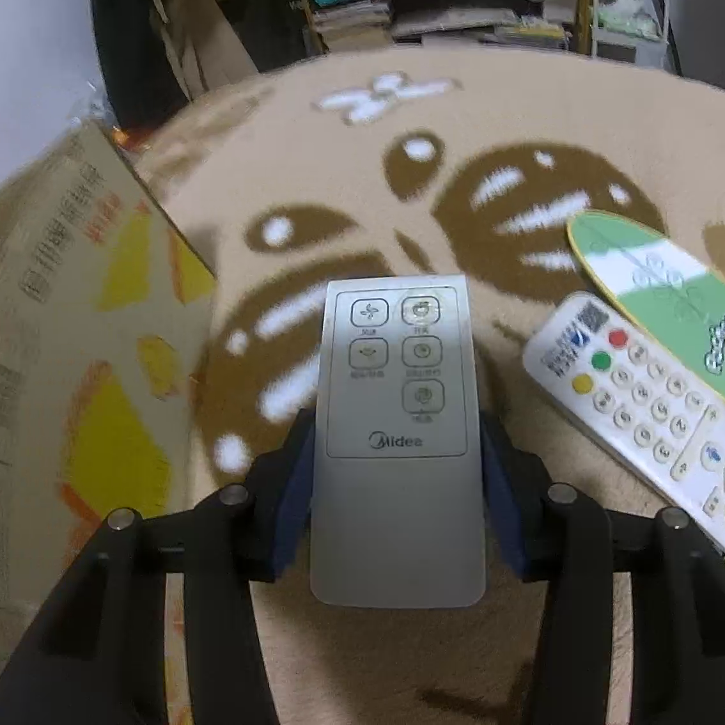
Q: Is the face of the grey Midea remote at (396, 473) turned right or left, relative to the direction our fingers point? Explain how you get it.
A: Normal (right, down, forward): [-0.22, -0.33, -0.92]
Fingers: [0.08, -0.36, 0.93]
Result: left
